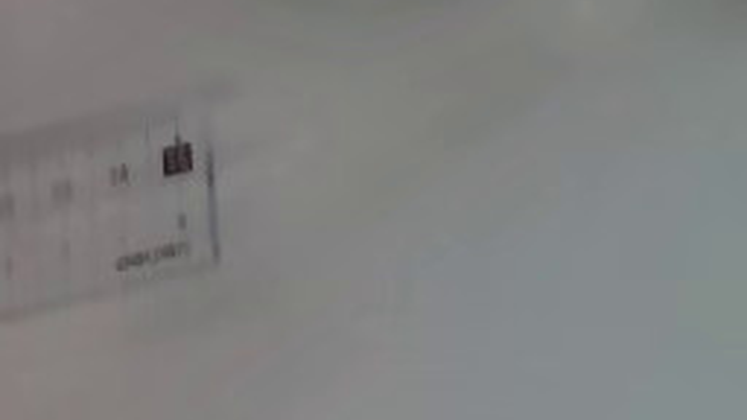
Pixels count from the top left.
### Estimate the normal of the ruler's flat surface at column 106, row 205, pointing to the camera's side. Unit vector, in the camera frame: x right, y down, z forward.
[-0.35, -0.37, -0.86]

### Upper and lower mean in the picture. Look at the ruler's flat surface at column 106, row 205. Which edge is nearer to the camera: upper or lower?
lower

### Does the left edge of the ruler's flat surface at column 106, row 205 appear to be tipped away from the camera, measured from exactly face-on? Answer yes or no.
yes

